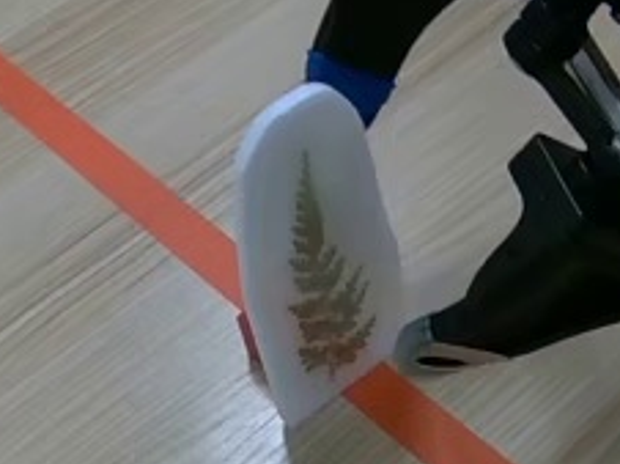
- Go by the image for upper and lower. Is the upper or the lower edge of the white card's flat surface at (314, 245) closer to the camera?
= The upper edge
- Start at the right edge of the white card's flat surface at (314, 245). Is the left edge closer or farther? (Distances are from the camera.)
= Closer
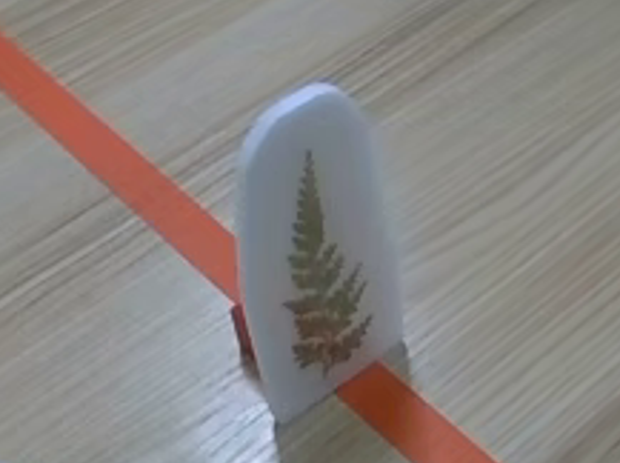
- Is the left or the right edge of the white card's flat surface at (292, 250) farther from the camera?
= The right edge
